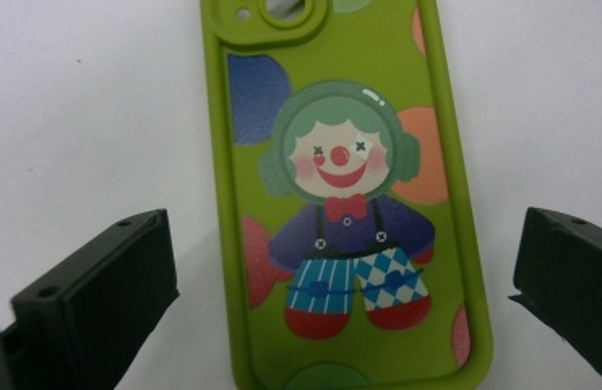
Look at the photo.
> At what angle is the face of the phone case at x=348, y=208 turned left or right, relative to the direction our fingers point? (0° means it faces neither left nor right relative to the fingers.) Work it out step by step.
Normal (right, down, forward): [-0.04, -0.11, -0.99]
Fingers: [0.04, -0.30, 0.95]
Result: 0°
